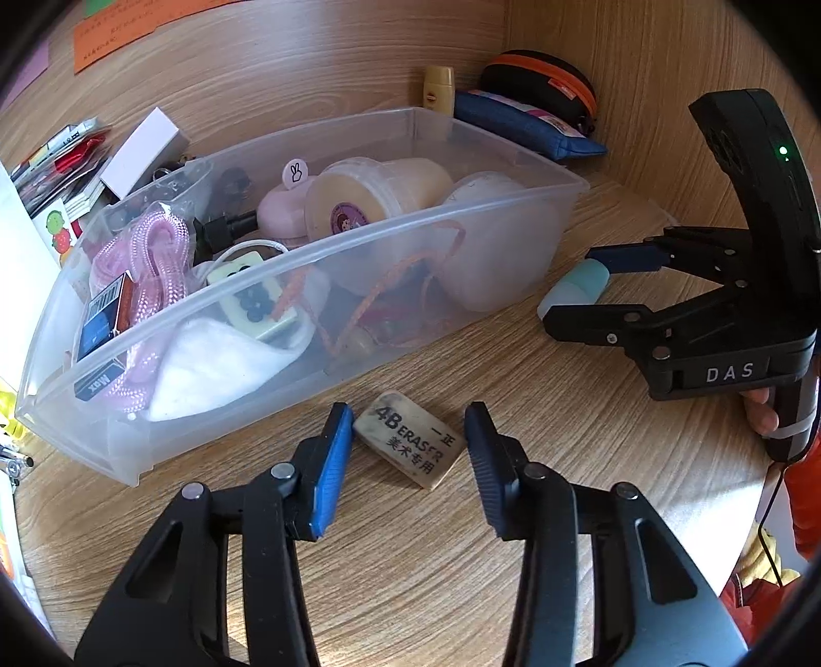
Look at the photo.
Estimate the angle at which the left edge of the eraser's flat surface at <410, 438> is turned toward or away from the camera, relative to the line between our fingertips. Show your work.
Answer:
Normal (right, down, forward): (0.01, -0.54, -0.84)
Line between the fingertips: (1.00, 0.01, 0.01)
Result: 0 deg
